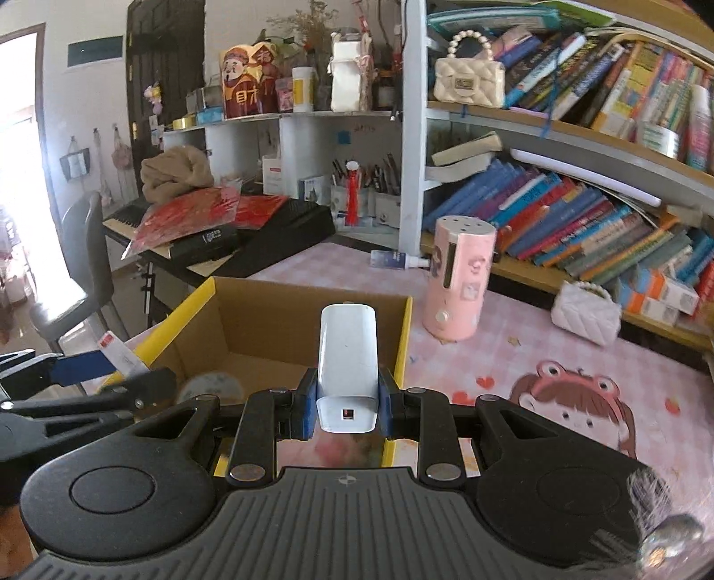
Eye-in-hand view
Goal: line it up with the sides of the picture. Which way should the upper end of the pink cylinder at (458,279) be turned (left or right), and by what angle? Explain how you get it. Ends: upper (467,216); lower (447,342)
Result: turn it 9 degrees left
